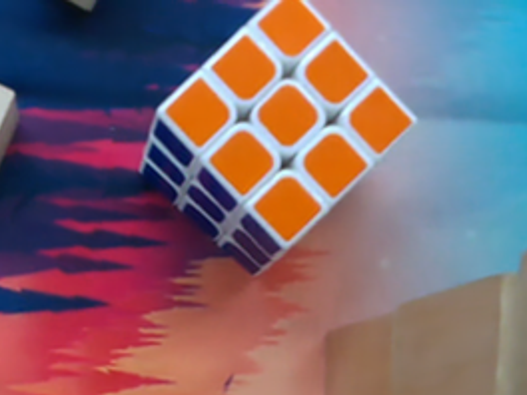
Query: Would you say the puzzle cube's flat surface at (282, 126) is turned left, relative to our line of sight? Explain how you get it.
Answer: Normal (right, down, forward): x=0.22, y=-0.23, z=-0.95
Result: No.
